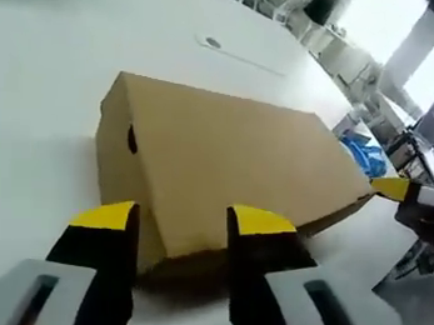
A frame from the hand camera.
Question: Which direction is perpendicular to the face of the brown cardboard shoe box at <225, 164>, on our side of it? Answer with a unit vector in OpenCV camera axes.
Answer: (0.51, -0.57, -0.65)

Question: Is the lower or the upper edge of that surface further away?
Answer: The upper edge.

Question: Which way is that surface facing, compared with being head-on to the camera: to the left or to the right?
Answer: Right.

